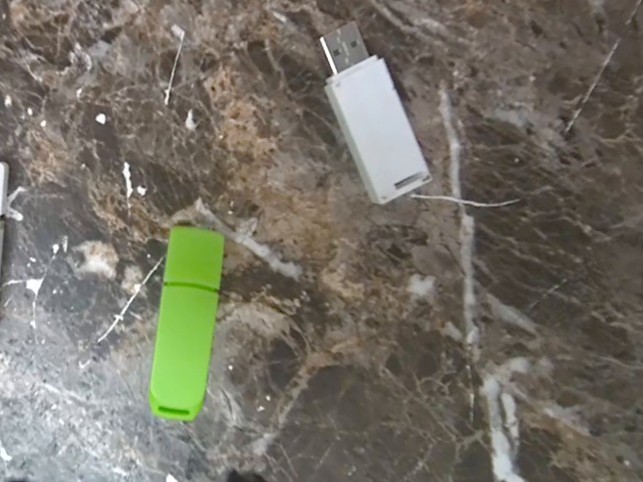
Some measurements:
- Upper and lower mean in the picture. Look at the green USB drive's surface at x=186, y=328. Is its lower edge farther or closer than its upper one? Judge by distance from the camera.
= Farther
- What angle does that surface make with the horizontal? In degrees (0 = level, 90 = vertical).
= 1 degree
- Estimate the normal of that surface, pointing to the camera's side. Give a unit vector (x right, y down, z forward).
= x=0.31, y=0.12, z=-0.94
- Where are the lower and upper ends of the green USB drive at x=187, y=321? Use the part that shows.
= x=176, y=420 and x=198, y=228
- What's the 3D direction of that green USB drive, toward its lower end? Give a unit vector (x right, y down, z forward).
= x=-0.14, y=0.99, z=0.08
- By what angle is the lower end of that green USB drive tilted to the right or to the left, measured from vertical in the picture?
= To the left by 6 degrees
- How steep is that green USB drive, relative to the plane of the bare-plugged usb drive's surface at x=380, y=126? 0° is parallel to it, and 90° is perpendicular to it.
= 0 degrees
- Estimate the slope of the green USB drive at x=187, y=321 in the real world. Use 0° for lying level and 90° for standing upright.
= 1 degree
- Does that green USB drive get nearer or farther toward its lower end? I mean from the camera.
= Farther
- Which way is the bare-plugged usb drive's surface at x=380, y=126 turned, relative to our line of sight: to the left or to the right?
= To the right
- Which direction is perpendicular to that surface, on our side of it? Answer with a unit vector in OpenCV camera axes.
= x=0.28, y=0.12, z=-0.95
